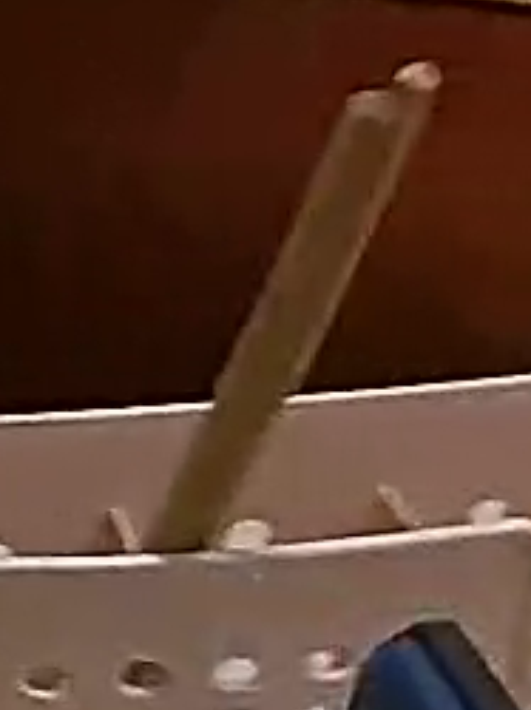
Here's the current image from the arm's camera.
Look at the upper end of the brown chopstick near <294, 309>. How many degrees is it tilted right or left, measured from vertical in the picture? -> Right by 26 deg.
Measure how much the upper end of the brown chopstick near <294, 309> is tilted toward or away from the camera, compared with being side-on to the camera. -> Toward by 31 deg.
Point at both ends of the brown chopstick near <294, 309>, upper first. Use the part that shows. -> <411, 56> and <169, 558>
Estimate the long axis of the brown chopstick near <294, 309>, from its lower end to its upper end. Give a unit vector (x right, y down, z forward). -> x=0.38, y=-0.76, z=-0.53
